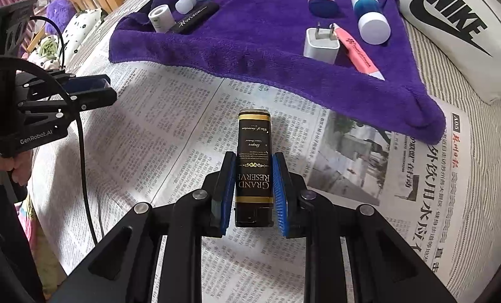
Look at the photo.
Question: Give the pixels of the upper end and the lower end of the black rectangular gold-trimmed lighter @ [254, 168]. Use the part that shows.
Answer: [255, 109] and [253, 227]

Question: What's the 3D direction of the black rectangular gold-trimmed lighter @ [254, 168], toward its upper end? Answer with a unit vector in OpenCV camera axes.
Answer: [0.02, -0.96, 0.29]

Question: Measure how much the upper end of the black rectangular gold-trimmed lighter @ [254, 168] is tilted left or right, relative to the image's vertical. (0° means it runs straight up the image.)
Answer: Right by 1°

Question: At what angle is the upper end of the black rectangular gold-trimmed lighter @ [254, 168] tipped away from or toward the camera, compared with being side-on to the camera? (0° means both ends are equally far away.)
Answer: Away by 13°

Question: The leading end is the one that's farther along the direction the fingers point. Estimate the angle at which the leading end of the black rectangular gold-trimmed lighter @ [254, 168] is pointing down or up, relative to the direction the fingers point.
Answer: Up by 46°

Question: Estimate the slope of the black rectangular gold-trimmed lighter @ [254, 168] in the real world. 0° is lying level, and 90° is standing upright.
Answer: 1°

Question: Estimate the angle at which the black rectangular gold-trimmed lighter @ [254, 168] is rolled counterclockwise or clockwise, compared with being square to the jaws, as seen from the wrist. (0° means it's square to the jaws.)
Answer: Clockwise by 1°

